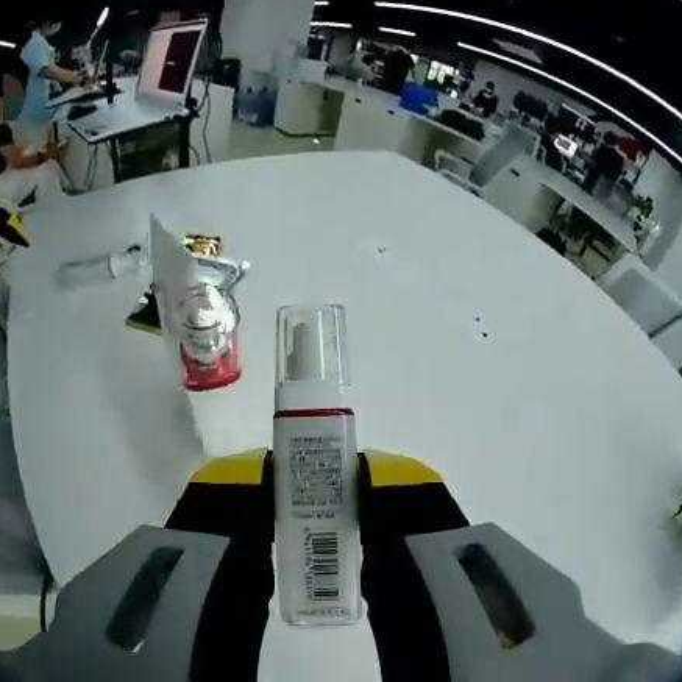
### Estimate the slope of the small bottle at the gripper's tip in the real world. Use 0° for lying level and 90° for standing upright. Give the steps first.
Ends: lower x=320, y=625; upper x=310, y=305
Axis, upper to lower (right, down, forward): x=0.06, y=0.95, z=-0.31
Up: x=0.22, y=-0.64, z=-0.73
Result: 22°

